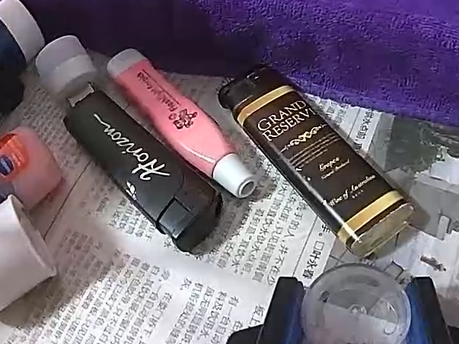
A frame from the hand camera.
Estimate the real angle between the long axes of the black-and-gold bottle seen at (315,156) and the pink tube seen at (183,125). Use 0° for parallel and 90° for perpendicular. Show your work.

Ends: lower (393,241); upper (238,72)
Axis, upper to lower (right, down, forward): x=0.48, y=0.65, z=-0.59
Other ends: lower (253,195); upper (115,53)
Other axis, upper to lower: x=0.60, y=0.59, z=-0.53
Result: 8°

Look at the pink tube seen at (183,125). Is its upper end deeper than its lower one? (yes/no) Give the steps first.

Ends: upper (115,53); lower (253,195)
Axis, lower to upper (right, down, forward): x=-0.60, y=-0.59, z=0.53
Result: Yes

